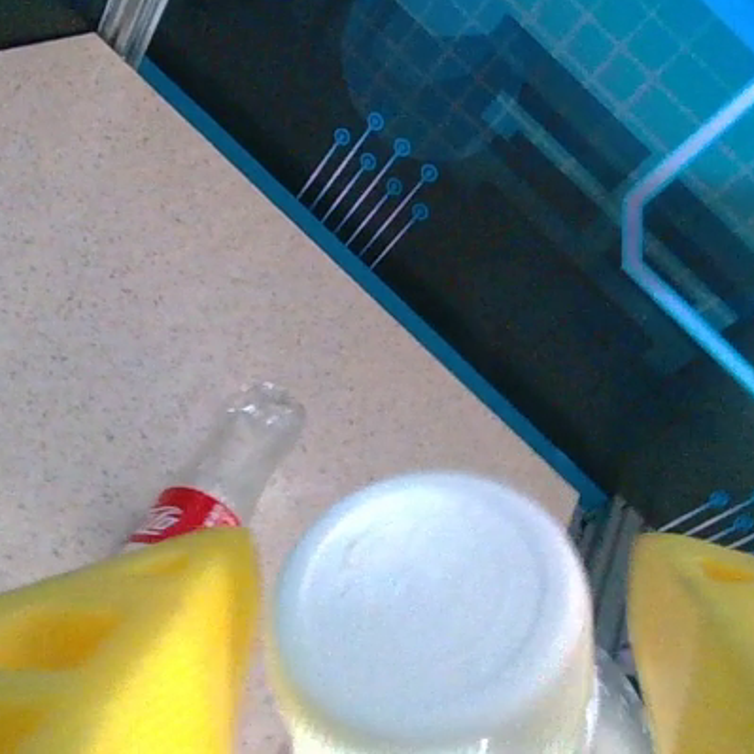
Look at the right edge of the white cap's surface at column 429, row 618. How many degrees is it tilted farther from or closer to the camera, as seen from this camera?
4° closer
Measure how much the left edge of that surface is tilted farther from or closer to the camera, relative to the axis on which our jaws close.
3° farther
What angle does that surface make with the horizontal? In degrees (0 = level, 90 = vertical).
38°
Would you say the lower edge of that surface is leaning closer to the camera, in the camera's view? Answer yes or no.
yes
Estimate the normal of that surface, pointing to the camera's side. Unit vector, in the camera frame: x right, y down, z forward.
x=-0.11, y=-0.61, z=-0.79
